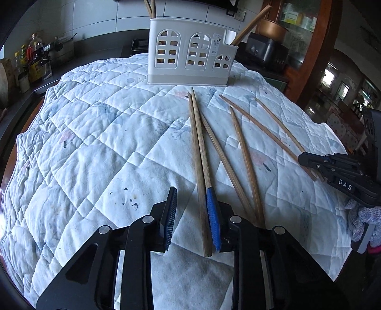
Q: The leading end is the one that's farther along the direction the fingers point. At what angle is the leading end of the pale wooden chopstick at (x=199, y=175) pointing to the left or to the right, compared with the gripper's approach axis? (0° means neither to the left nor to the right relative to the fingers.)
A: 5° left
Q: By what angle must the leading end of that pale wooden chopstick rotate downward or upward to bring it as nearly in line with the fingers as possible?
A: Turn it 36° down
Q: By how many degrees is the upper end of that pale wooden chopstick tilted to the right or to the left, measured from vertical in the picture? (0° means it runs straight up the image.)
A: 7° left
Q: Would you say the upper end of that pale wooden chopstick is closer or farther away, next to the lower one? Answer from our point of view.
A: Farther away
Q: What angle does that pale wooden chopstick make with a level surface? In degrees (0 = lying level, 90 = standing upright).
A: 1°
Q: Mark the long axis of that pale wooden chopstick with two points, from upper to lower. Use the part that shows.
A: (x=189, y=92) and (x=208, y=257)
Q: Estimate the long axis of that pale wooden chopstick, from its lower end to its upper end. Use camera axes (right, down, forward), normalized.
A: [-0.07, -0.78, 0.62]
